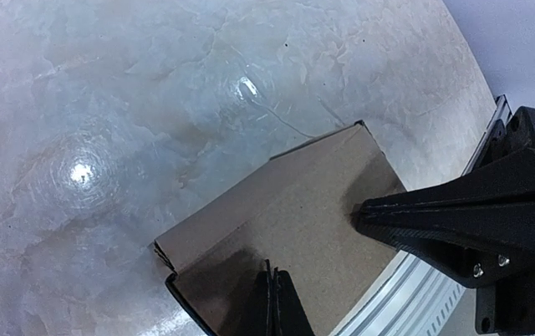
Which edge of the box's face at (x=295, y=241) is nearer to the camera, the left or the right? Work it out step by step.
Normal (right, down, forward): (0.38, -0.24, -0.89)
Result: Left.

